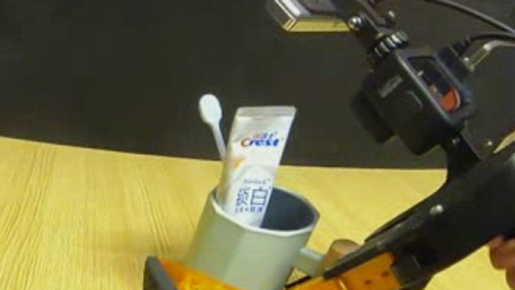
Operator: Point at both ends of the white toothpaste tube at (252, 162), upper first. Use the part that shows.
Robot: (263, 102) and (238, 222)
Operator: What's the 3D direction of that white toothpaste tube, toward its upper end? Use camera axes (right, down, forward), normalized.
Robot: [0.15, -0.93, -0.34]
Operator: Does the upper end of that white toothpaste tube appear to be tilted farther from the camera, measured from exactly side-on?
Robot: No
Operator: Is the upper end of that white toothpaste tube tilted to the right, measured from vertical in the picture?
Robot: Yes
